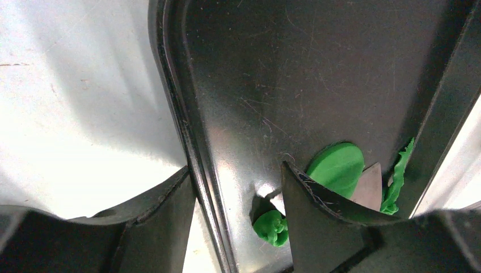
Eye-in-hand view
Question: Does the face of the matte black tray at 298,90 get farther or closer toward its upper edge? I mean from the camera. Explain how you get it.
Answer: Normal (right, down, forward): x=0.41, y=0.51, z=-0.75
Result: Closer.

